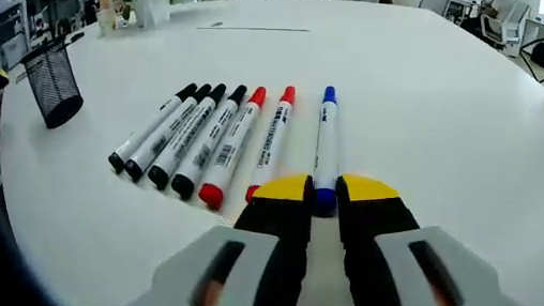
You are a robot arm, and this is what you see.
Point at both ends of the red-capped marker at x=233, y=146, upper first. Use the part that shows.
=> x=263, y=87 and x=205, y=205
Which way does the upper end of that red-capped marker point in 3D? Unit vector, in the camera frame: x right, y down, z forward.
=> (0.22, -0.71, 0.67)
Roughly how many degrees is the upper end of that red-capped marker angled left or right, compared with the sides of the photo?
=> 26° right
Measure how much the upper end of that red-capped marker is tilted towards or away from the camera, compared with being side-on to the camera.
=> 44° away from the camera
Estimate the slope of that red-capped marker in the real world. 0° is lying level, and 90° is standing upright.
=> 0°
